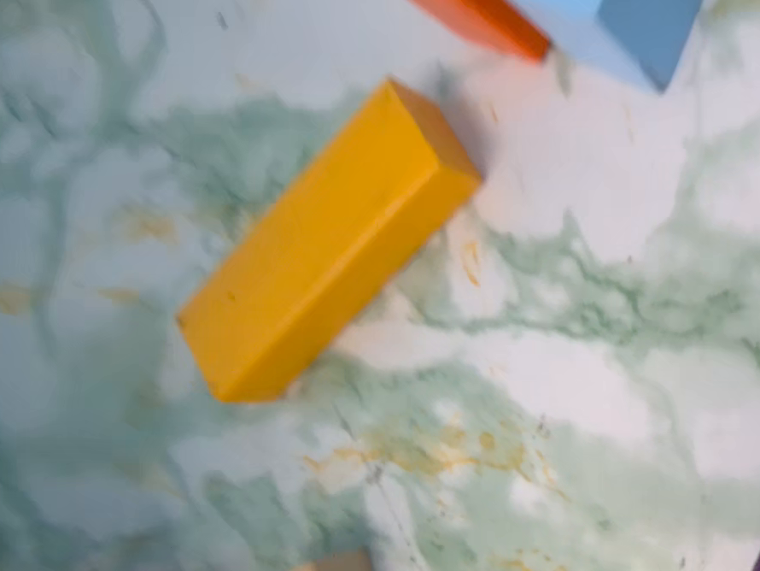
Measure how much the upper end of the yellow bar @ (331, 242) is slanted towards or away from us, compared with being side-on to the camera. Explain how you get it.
Ends: upper (449, 118); lower (192, 387)
Axis, lower to upper (right, down, forward): x=0.56, y=-0.65, z=-0.50
Result: 31 degrees towards us
